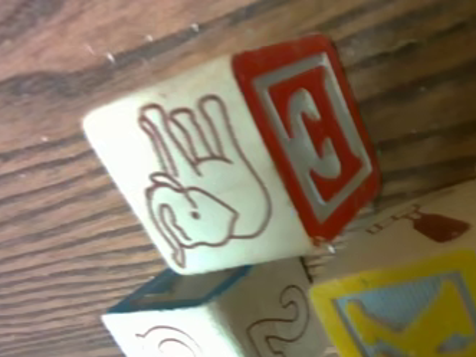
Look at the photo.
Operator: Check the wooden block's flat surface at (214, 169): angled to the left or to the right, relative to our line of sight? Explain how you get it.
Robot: Normal (right, down, forward): [-0.56, 0.36, -0.74]
Result: left
